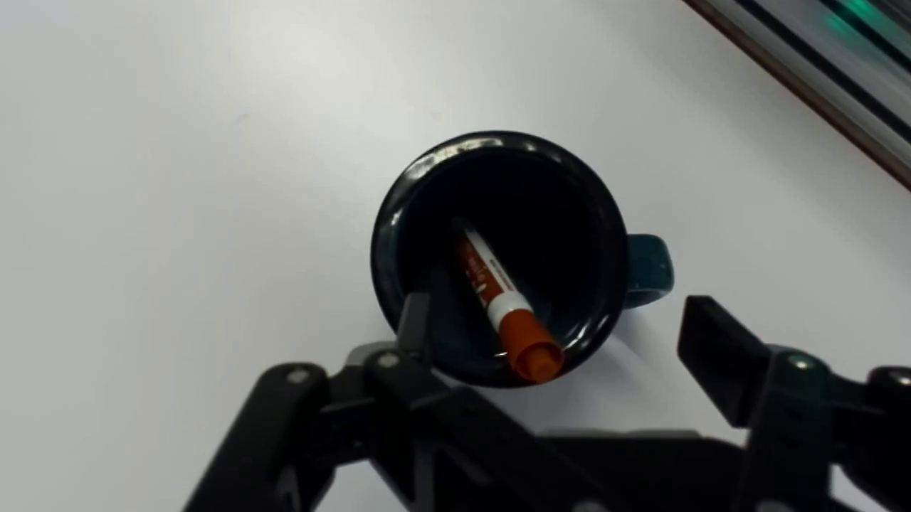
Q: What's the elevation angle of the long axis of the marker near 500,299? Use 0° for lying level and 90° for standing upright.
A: 45°
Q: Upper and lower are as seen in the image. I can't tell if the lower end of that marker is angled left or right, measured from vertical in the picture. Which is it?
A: right
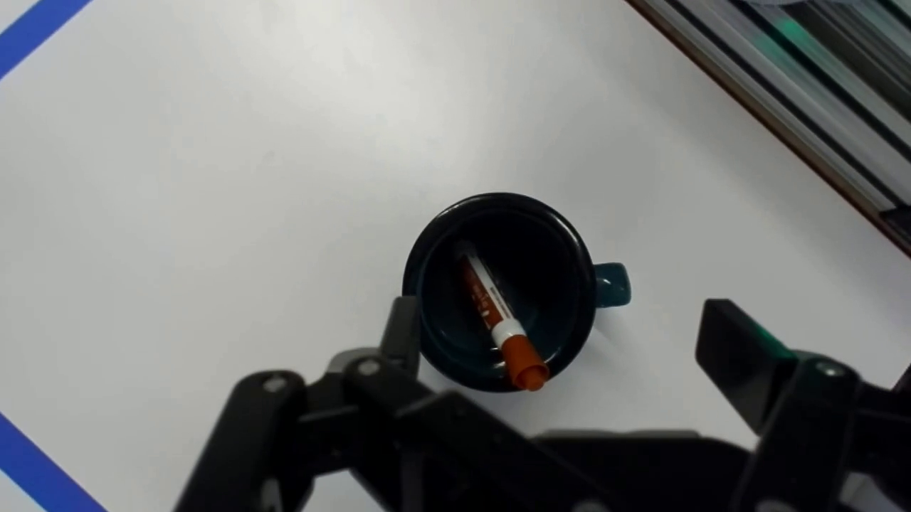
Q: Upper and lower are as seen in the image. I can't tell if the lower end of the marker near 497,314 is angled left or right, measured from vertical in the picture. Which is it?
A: right
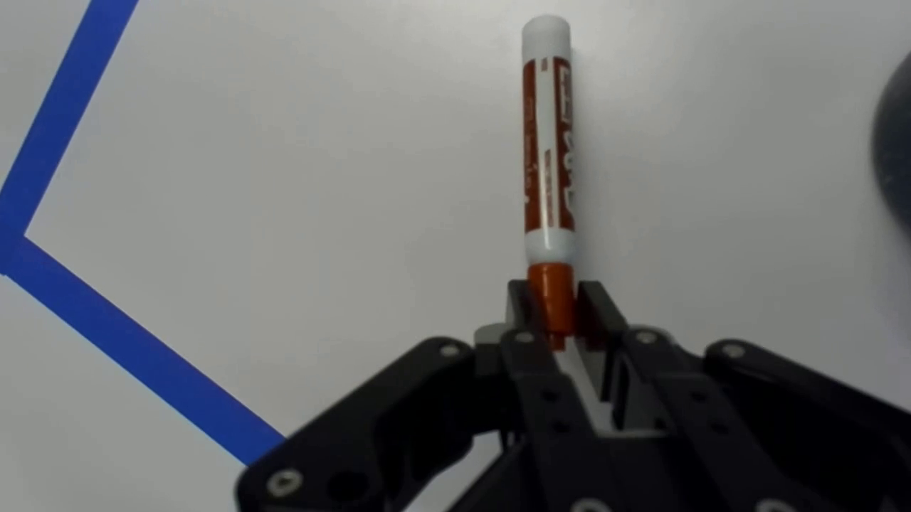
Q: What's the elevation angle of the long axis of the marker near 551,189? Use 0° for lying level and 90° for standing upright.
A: 13°
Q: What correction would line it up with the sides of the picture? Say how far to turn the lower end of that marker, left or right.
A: turn it 1° left
